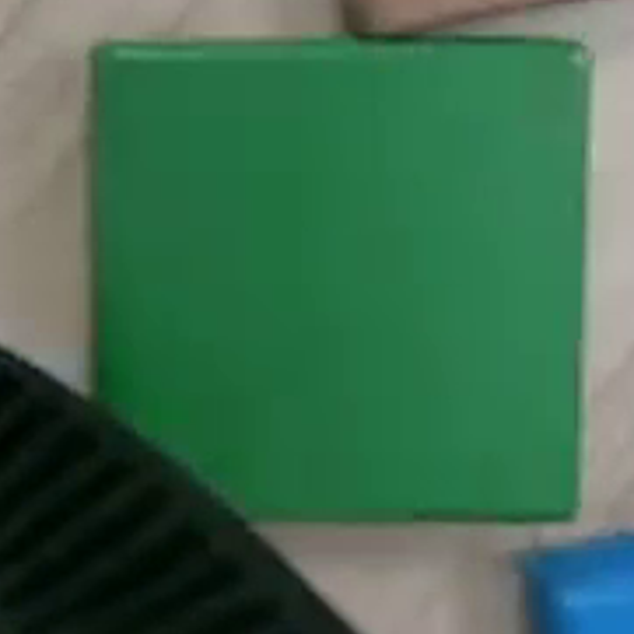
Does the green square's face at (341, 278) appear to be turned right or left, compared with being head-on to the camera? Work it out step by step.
Normal (right, down, forward): x=0.15, y=0.21, z=-0.97
Result: right
